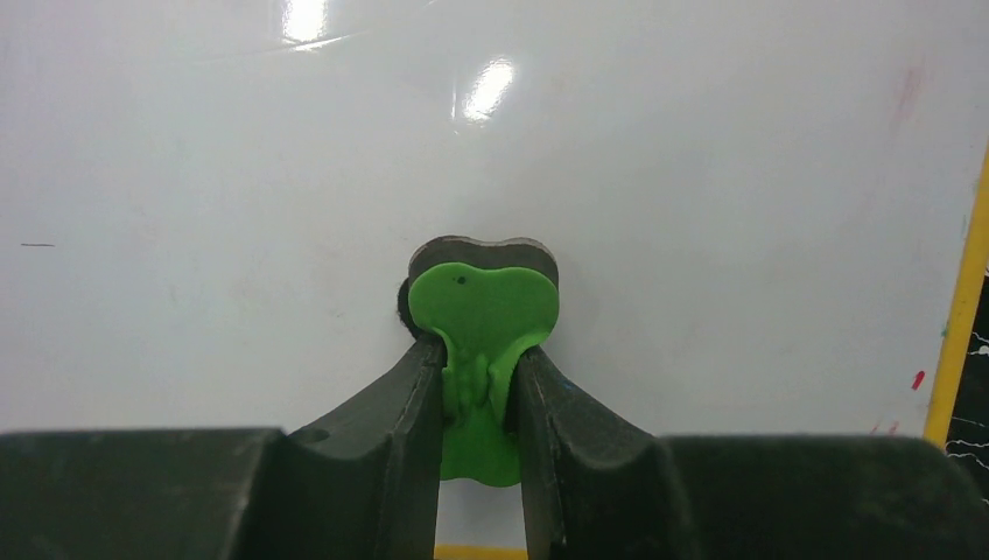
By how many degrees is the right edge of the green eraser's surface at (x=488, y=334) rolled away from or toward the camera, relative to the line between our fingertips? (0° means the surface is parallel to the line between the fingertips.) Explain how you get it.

Normal (right, down, forward): [0.04, 0.25, -0.97]
Line between the fingertips: [1.00, 0.00, 0.02]
Result: 1° away from the camera.

